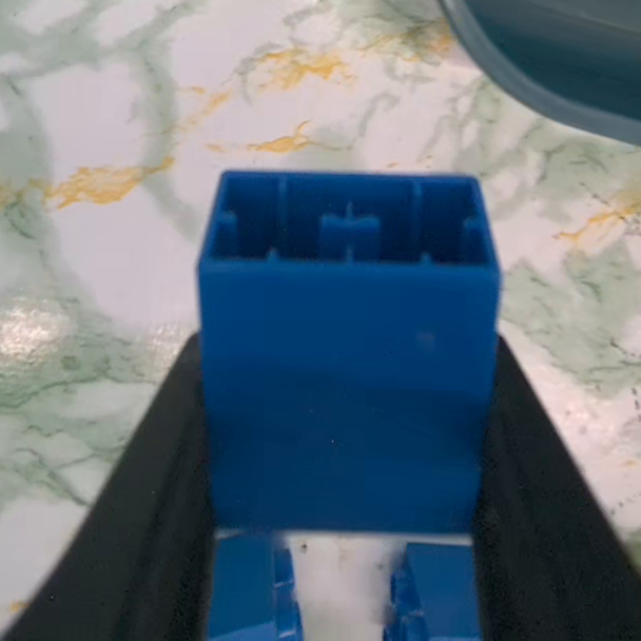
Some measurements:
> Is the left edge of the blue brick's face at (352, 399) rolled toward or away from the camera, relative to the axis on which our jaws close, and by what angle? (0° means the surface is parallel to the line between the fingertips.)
Away by 2°.
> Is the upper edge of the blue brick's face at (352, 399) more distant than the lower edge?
No.
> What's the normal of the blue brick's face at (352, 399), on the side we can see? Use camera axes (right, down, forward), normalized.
(-0.03, 0.65, -0.76)
